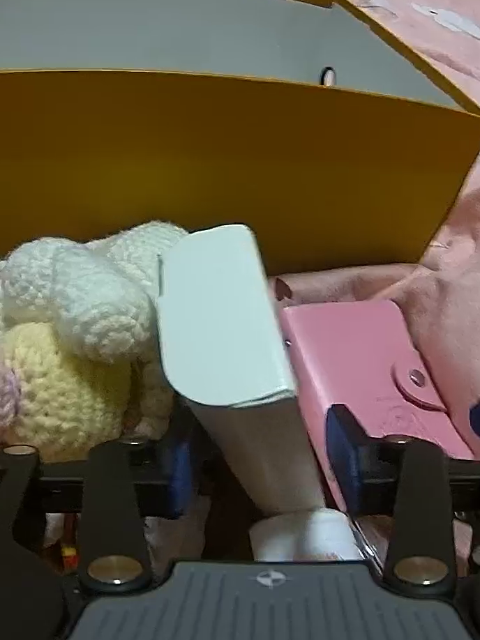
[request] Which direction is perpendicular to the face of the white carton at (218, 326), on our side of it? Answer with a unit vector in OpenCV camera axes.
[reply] [-0.11, -0.63, -0.77]
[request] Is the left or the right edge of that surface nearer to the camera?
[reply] The right edge
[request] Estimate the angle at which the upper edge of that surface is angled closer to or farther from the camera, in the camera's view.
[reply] Farther from the camera by 39 degrees
